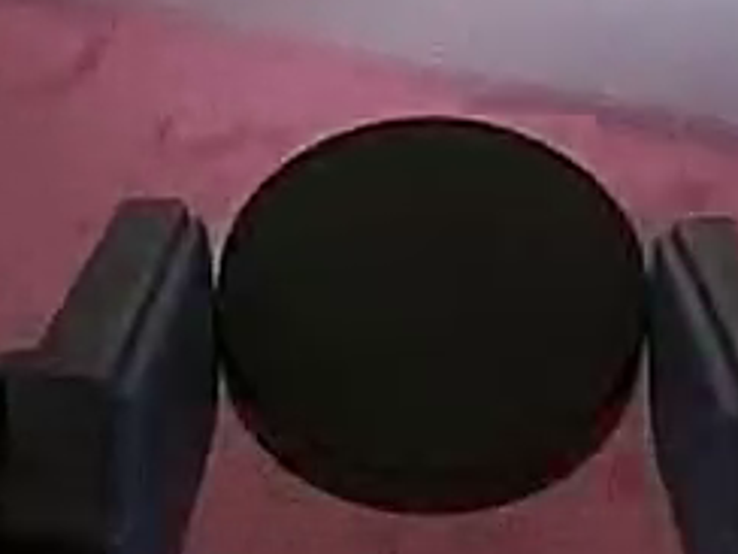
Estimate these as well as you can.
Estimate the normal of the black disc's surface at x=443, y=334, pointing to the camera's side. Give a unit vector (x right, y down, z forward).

(0.00, -0.39, -0.92)

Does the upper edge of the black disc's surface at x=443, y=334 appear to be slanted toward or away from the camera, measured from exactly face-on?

Away from the camera.

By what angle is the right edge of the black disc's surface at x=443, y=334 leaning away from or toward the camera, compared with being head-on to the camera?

1° away from the camera.

